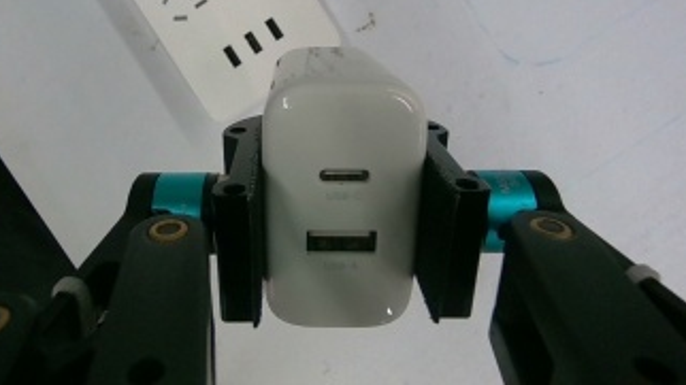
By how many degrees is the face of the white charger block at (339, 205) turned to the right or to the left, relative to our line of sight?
7 degrees right
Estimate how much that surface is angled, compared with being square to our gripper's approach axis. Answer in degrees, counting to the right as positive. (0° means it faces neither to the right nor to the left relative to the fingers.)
-1
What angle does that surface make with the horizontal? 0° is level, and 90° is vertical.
12 degrees
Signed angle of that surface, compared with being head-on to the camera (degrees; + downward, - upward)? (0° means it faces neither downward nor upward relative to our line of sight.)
25
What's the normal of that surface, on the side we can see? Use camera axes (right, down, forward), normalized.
[0.11, 0.40, -0.91]
